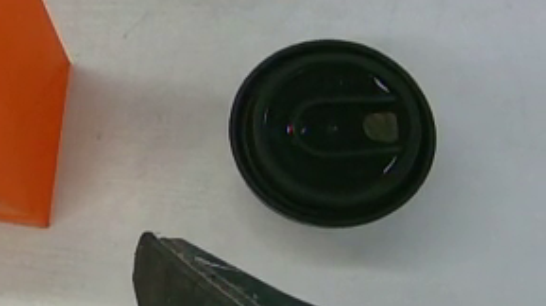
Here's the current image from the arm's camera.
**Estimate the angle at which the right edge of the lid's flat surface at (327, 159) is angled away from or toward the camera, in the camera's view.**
away by 6°

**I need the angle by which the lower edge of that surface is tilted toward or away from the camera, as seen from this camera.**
toward by 7°

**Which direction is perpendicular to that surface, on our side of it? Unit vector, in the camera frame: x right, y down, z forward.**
x=0.05, y=-0.13, z=-0.99

